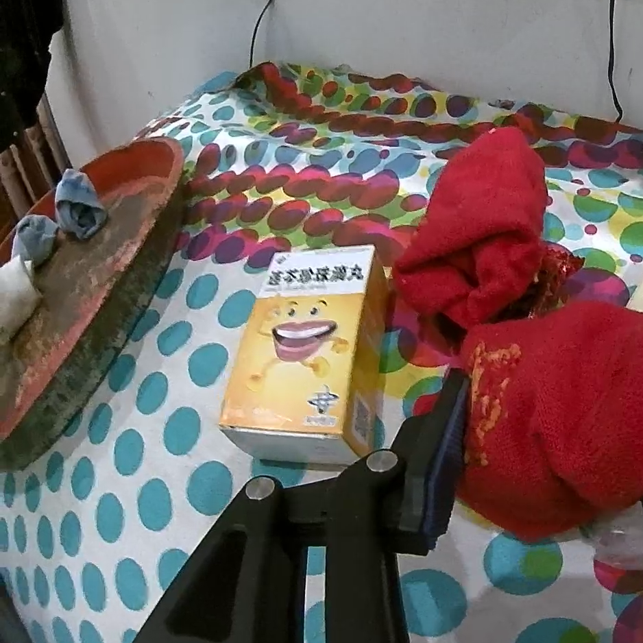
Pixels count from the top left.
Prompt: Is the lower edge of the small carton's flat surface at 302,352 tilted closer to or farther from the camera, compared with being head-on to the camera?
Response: closer

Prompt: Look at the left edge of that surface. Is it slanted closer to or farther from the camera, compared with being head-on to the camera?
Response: farther

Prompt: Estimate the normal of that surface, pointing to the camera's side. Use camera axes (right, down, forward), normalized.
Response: (-0.34, -0.60, -0.73)

